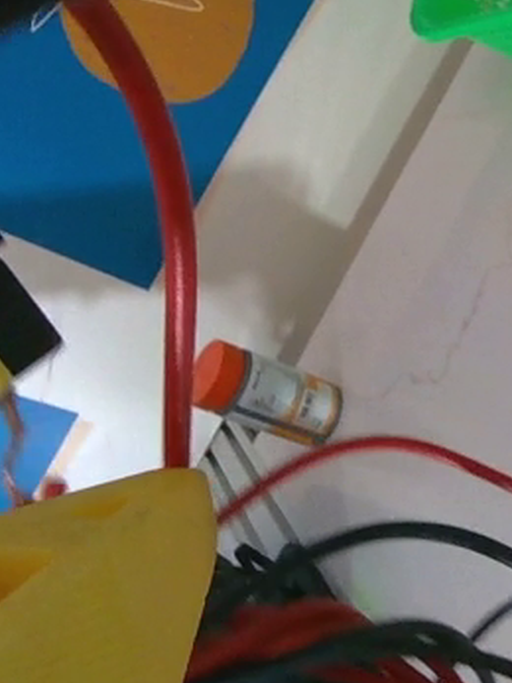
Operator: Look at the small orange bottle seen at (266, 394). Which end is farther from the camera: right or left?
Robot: right
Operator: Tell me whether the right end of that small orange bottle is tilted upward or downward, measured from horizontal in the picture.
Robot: down
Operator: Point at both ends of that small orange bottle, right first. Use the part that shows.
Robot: (336, 423) and (194, 365)
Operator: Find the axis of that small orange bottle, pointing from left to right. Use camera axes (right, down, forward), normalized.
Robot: [0.83, 0.40, 0.39]
